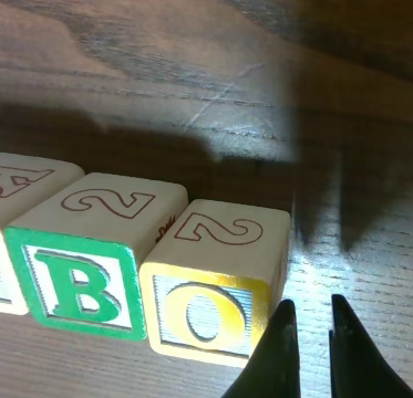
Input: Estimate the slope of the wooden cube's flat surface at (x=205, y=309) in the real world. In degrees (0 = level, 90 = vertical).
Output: 2 degrees
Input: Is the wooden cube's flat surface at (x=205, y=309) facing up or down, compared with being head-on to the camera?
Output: Down
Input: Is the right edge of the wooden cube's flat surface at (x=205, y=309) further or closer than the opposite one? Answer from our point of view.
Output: Closer
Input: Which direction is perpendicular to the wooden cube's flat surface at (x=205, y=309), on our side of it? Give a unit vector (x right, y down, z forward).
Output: [-0.31, 0.43, -0.85]
